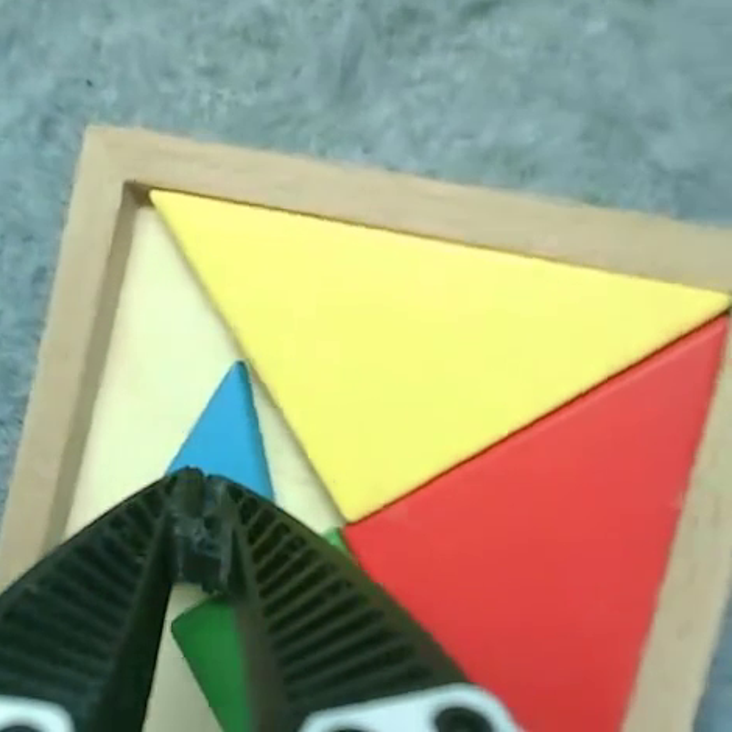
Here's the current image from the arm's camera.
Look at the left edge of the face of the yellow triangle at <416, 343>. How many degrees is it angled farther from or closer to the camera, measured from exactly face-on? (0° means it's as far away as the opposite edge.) 0 degrees.
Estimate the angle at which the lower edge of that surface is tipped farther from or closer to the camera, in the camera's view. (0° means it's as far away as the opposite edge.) 2 degrees closer.
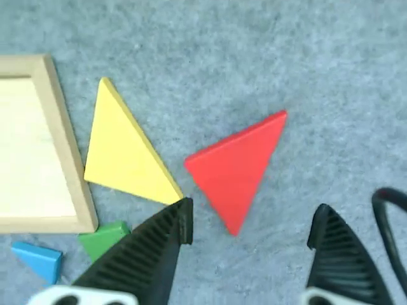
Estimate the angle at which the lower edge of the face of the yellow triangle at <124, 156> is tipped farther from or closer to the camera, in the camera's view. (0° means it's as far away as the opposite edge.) 28 degrees farther.
